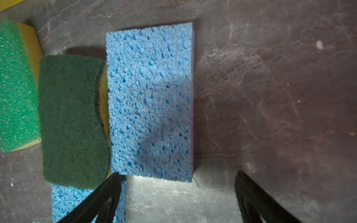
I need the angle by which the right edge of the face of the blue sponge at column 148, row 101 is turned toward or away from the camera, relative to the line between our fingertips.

12 degrees toward

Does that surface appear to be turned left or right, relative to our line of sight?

left

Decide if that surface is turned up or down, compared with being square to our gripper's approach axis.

up

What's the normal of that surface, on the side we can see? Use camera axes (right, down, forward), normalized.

x=-0.18, y=0.09, z=-0.98

